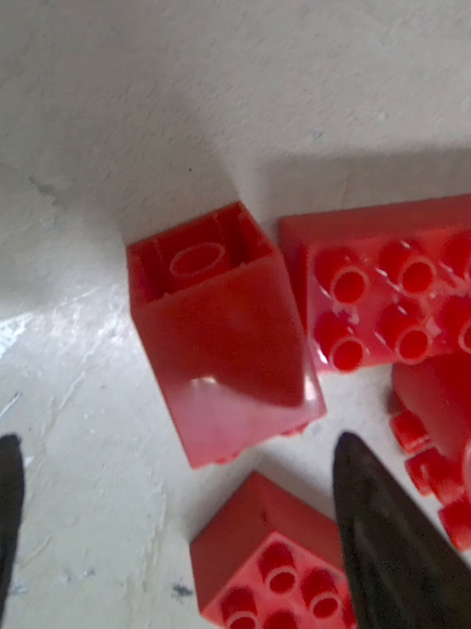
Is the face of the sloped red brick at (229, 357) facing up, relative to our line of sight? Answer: no
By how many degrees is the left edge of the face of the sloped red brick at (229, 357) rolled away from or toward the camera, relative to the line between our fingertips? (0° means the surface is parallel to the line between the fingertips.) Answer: toward the camera by 5°
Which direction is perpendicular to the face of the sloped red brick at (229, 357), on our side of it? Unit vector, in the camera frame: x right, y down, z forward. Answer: (0.21, 0.47, -0.85)
